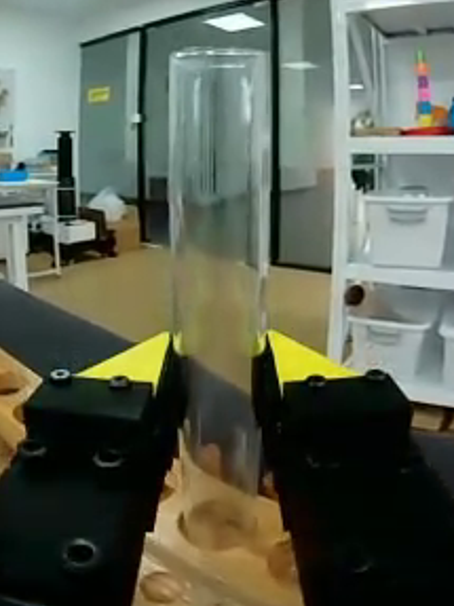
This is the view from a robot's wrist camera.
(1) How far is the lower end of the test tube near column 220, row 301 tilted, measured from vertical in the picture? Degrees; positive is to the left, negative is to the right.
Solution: 1
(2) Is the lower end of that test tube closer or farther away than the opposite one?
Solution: farther away
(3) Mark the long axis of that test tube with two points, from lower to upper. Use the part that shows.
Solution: column 216, row 547 and column 227, row 50
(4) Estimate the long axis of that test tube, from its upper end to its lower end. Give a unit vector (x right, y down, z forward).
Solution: x=-0.02, y=0.96, z=0.29
